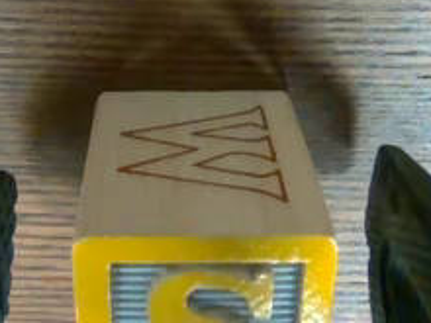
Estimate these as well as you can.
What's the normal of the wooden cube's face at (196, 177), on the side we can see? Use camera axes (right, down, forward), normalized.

[0.02, -0.78, -0.63]

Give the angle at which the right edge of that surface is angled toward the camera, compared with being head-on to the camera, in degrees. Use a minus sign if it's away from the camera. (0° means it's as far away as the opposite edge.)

-1

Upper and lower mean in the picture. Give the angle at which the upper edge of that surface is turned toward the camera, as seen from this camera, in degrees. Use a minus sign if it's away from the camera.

-50

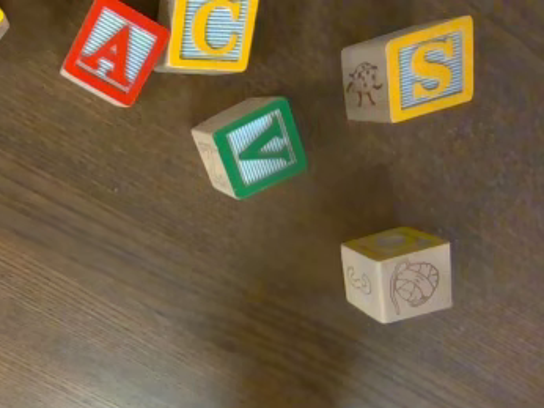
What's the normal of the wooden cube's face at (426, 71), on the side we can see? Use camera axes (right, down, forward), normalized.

[0.37, 0.19, -0.91]

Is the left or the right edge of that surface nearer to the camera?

The left edge.

